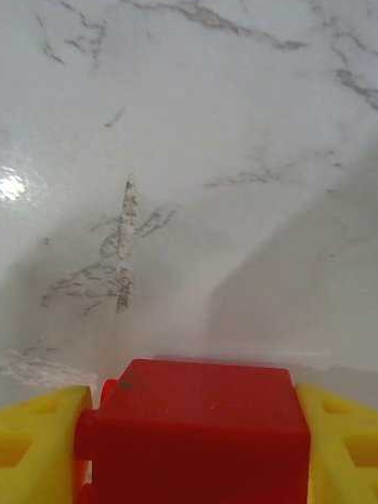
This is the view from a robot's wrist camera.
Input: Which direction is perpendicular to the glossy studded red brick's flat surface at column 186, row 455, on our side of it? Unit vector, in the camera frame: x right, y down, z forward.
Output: [-0.06, 0.08, -0.99]
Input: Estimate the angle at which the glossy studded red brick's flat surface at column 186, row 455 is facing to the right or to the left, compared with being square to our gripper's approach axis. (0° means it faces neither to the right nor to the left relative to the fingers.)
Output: Left by 3°.
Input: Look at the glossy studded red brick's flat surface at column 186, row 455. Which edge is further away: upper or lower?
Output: Lower.
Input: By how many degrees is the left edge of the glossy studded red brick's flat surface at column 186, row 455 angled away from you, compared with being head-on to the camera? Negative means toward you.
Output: 4
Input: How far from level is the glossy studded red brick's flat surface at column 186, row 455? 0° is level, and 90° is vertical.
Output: 4°.
